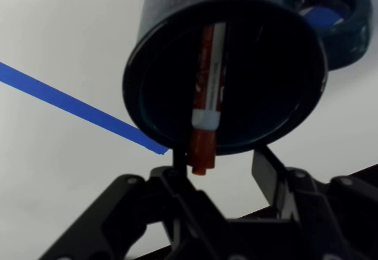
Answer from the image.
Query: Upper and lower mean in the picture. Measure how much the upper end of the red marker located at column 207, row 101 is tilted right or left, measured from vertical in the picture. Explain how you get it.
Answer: Ends: upper column 216, row 22; lower column 199, row 175
Result: right by 6°
